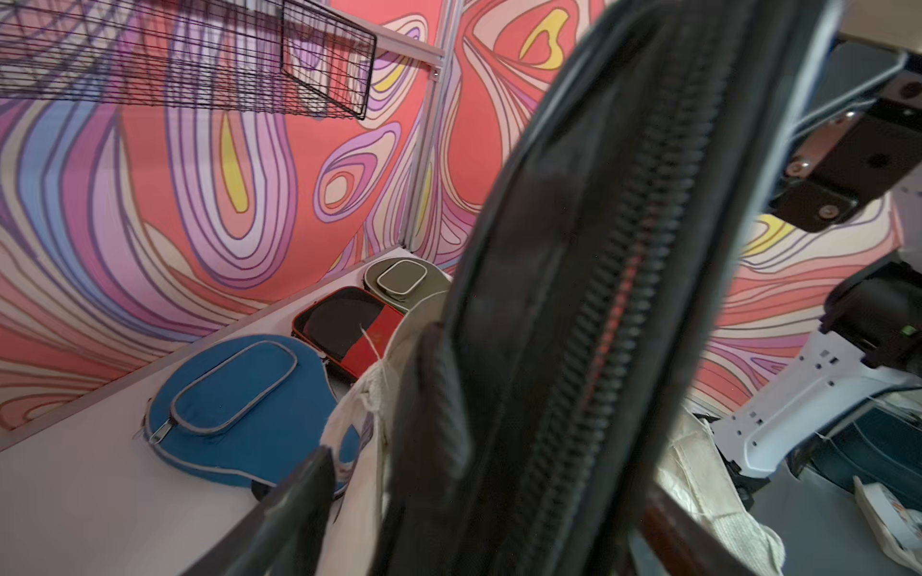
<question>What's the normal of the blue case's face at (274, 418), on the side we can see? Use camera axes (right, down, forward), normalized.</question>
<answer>[0.35, -0.75, -0.57]</answer>
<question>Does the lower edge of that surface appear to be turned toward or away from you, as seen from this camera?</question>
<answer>Toward.</answer>
